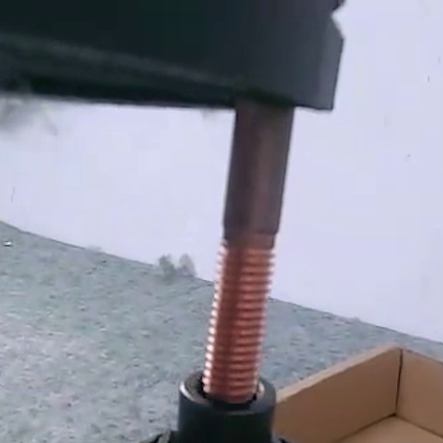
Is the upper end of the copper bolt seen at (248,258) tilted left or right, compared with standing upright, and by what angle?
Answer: right by 3 deg
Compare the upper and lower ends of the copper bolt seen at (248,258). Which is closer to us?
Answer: upper
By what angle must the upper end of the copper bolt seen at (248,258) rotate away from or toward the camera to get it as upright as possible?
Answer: turn it toward the camera by 8 deg
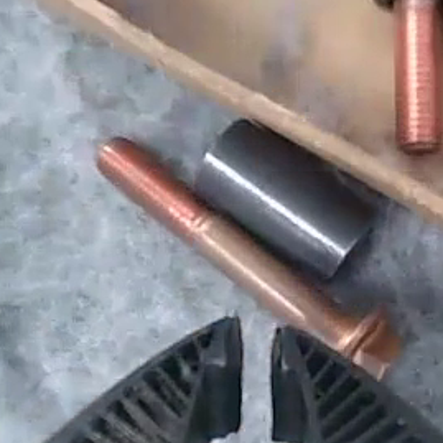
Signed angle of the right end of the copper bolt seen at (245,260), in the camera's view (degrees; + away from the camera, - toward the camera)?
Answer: -15
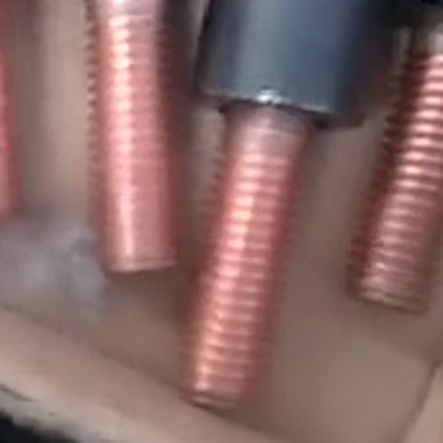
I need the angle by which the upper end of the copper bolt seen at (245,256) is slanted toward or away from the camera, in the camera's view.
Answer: toward by 4 deg
